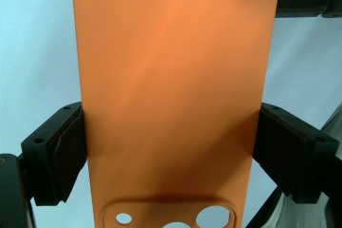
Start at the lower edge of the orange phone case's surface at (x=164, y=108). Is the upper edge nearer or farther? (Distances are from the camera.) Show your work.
Normal (right, down, forward): (0.08, 0.26, -0.96)
Result: nearer
